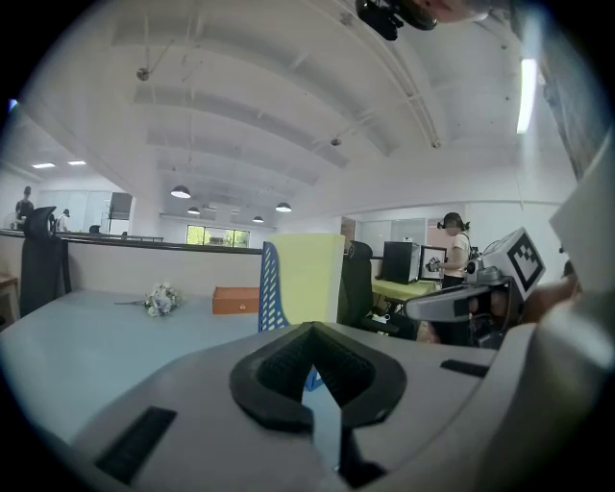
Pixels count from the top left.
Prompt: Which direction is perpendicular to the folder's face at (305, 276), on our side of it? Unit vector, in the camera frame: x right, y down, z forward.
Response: [-0.69, -0.08, -0.72]

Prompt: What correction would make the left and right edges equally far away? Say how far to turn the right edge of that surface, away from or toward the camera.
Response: turn it 45 deg away from the camera

